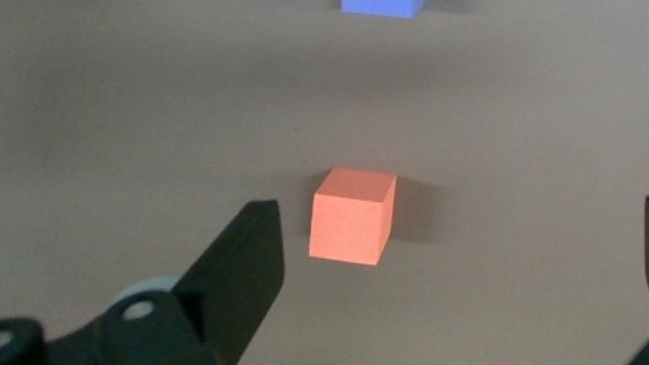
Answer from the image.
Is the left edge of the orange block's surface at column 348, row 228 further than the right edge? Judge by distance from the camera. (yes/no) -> Yes
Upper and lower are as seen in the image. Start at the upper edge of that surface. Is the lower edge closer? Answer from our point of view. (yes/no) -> No
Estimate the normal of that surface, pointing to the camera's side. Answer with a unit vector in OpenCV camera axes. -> [-0.30, 0.38, -0.87]
